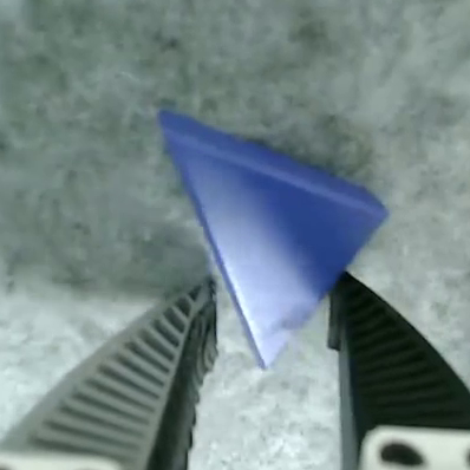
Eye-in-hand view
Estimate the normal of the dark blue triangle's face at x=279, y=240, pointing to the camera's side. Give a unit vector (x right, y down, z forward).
x=0.03, y=0.58, z=-0.81
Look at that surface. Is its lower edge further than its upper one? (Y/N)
Y
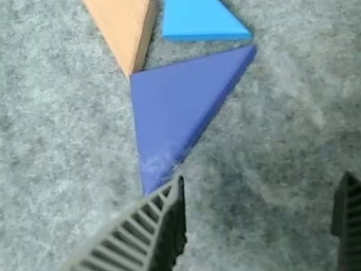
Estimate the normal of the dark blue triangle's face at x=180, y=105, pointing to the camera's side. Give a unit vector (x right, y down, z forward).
x=-0.32, y=-0.20, z=-0.93
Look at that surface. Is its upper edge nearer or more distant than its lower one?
more distant
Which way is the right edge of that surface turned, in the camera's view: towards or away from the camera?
towards
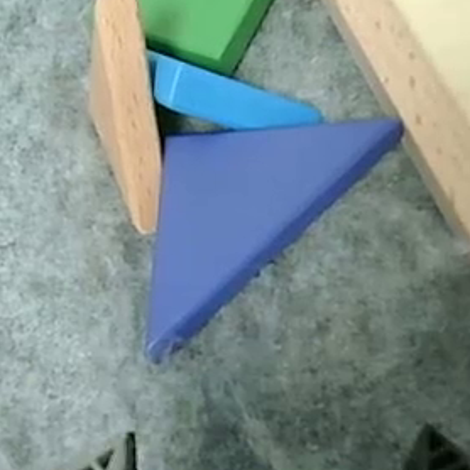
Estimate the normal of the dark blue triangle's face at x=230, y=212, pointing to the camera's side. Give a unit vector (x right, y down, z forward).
x=-0.11, y=-0.41, z=-0.90
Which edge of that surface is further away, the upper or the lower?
upper
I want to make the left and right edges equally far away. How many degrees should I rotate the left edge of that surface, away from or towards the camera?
turn it towards the camera by 8 deg
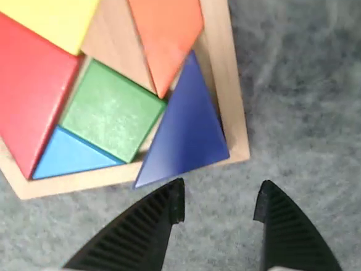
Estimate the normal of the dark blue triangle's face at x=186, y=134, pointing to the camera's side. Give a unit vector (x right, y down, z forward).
x=-0.06, y=0.26, z=-0.97
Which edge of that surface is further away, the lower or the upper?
lower
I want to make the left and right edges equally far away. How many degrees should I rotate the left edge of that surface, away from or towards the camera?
turn it towards the camera by 2 deg
